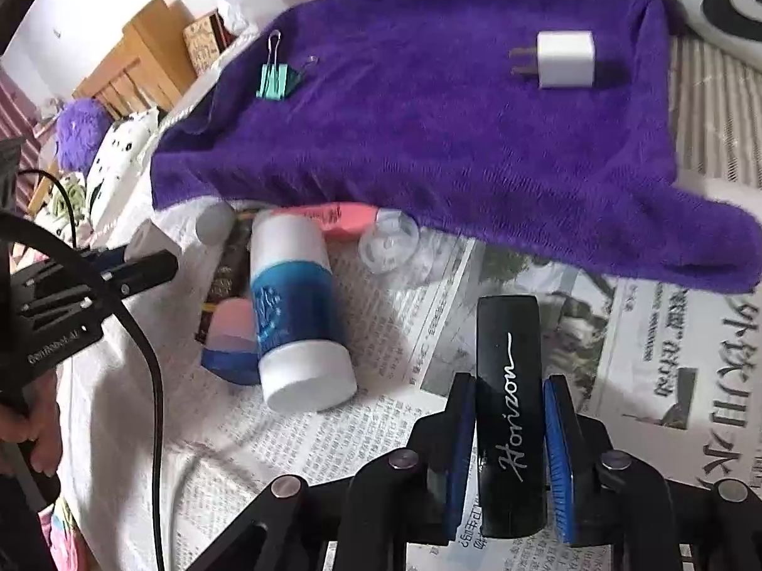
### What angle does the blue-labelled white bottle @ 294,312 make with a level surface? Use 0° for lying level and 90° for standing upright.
0°

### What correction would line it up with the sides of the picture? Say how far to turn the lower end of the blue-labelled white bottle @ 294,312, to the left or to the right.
turn it left by 7°

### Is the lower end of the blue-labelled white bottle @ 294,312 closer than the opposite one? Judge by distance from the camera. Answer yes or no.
yes

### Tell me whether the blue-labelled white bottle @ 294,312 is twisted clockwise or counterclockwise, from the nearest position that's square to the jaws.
CCW

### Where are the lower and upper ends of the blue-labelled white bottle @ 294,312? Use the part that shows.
311,412 and 287,211

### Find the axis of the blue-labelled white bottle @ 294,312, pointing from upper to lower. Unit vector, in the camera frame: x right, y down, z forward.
(0.21, 0.83, -0.52)

